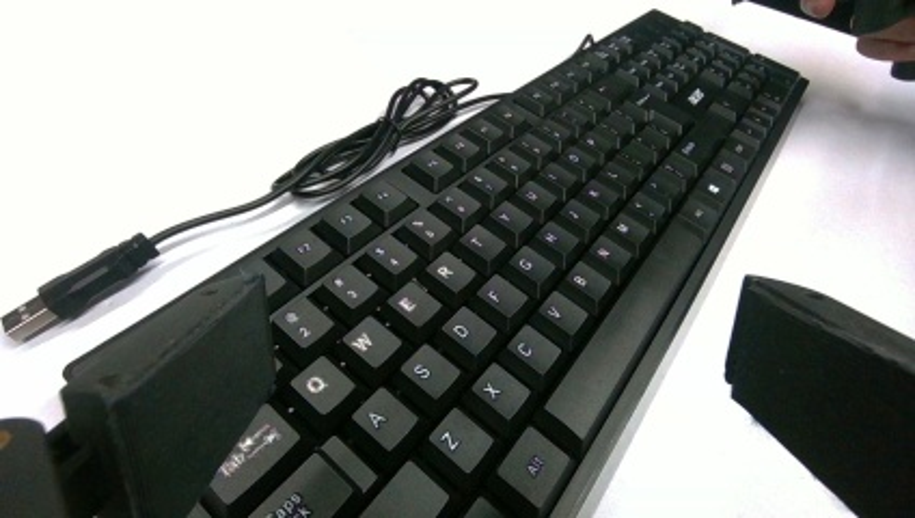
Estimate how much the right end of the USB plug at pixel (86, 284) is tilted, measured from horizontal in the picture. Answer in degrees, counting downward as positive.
-32
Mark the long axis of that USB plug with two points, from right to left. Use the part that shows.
(151, 242) and (8, 333)
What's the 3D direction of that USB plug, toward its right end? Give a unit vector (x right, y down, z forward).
(0.60, -0.61, 0.51)
